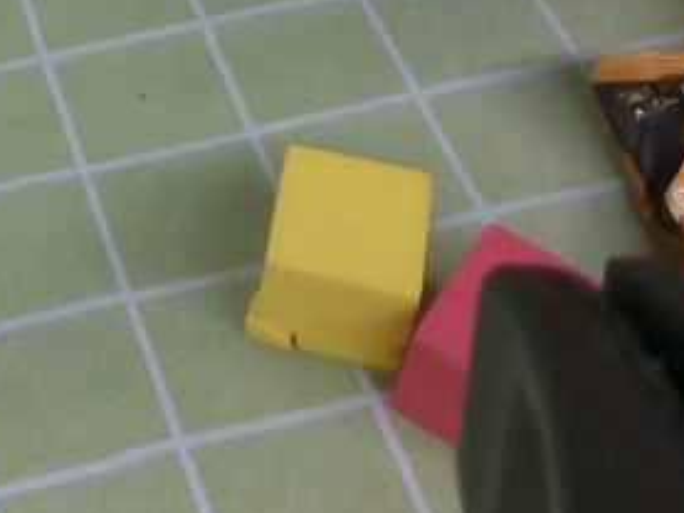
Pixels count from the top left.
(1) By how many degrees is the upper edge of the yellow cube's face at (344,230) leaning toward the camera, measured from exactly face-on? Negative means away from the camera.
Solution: -31
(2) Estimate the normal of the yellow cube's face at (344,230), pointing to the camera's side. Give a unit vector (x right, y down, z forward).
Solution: x=0.15, y=-0.50, z=-0.86
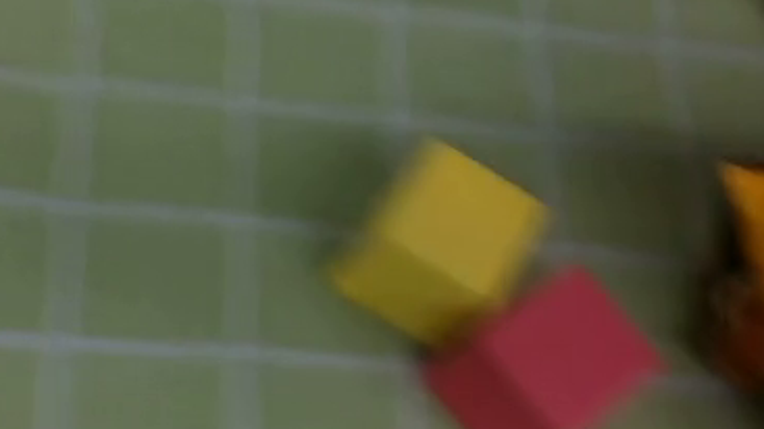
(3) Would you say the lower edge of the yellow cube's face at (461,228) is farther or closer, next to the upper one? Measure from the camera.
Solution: Closer.
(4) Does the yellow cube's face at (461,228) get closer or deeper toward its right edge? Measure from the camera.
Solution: Deeper.
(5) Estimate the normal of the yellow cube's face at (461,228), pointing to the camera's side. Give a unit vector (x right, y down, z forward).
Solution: x=0.35, y=-0.44, z=-0.83
